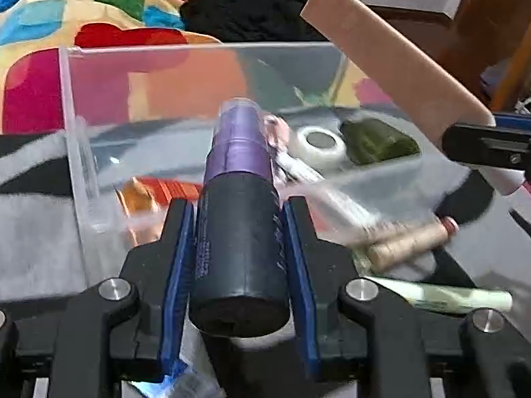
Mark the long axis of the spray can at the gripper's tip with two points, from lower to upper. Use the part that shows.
[242, 338] and [239, 99]
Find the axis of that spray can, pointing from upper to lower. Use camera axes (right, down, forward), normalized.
x=0.06, y=0.72, z=-0.70
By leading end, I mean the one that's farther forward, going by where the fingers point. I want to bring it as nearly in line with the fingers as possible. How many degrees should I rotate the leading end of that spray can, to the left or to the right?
0°
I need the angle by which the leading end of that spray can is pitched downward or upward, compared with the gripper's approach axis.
Up by 18°
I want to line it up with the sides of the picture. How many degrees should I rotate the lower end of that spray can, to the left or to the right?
Turn it left by 1°
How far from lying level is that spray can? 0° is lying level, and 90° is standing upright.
1°
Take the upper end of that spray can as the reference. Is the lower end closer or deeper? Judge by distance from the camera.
Closer
